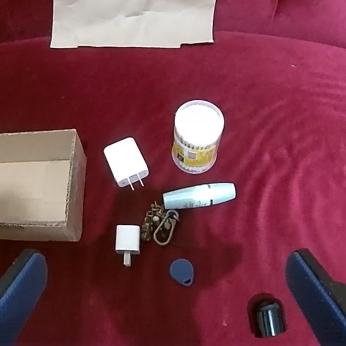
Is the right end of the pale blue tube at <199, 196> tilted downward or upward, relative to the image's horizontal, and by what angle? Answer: 9° up
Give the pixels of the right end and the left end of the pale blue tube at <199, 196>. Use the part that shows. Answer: <235, 190> and <163, 202>
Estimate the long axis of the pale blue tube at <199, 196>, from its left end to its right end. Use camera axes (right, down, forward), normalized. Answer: x=0.99, y=-0.15, z=0.03
